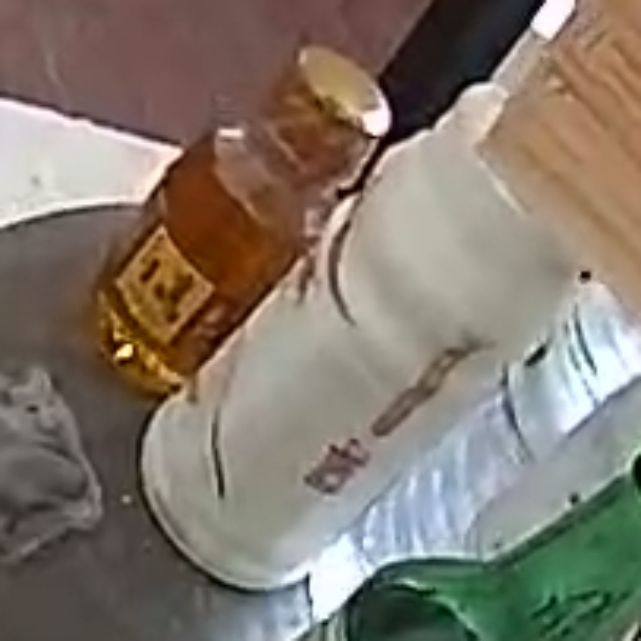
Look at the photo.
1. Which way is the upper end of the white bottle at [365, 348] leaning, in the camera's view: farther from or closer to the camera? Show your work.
Ends: upper [542, 145]; lower [179, 547]
Axis, lower to upper (right, down, forward): (0.58, -0.62, -0.53)
Result: closer to the camera
